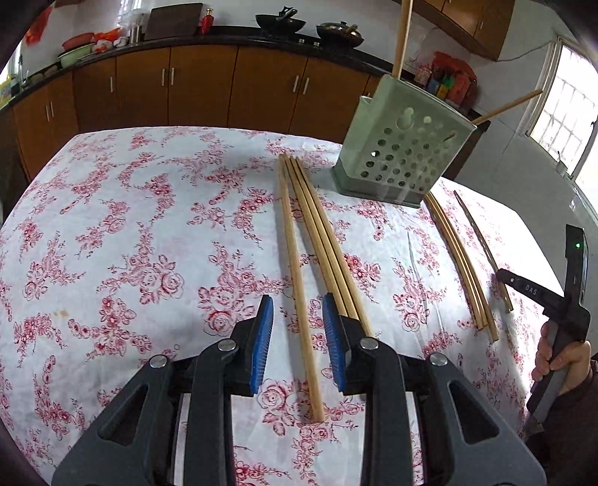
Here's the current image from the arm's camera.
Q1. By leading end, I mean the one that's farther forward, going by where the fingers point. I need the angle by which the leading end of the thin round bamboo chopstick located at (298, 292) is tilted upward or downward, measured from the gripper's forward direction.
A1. 37° up.

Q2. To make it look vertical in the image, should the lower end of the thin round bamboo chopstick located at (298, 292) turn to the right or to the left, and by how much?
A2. Turn it 8° left.

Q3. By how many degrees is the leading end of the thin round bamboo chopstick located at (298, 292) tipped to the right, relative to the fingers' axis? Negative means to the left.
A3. -9

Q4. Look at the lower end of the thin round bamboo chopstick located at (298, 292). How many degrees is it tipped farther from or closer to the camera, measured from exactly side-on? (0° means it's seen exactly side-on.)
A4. 37° closer.

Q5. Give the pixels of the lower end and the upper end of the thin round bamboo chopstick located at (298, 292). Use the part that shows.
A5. (318, 422) and (279, 160)

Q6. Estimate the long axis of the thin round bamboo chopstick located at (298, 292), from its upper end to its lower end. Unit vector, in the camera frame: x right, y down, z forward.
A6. [0.13, 0.78, -0.61]

